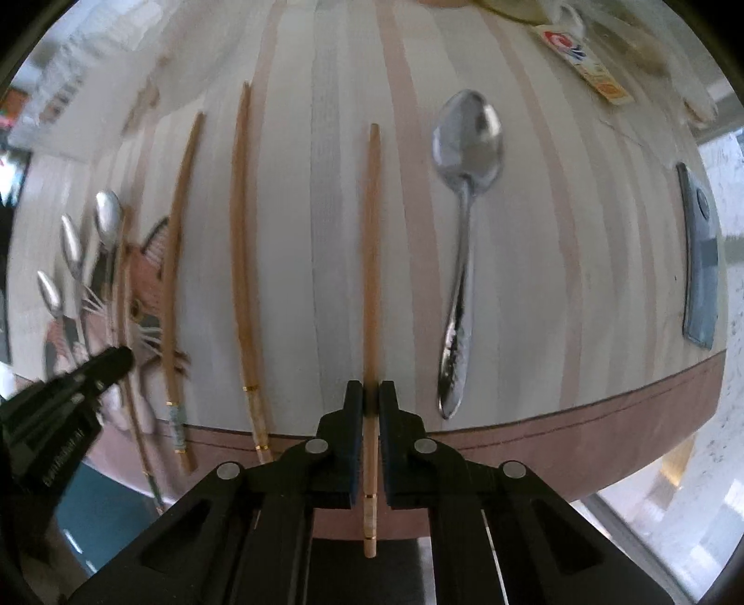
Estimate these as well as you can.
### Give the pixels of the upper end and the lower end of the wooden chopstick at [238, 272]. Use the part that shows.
[249, 82] and [269, 462]

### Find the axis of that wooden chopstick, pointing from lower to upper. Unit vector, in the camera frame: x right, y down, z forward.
x=-0.11, y=-0.99, z=0.03

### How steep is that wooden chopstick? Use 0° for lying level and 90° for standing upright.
2 degrees.

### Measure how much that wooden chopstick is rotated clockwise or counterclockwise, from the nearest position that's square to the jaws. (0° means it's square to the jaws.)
7 degrees counterclockwise.

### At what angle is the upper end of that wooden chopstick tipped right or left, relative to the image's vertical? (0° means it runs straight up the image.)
3 degrees left.

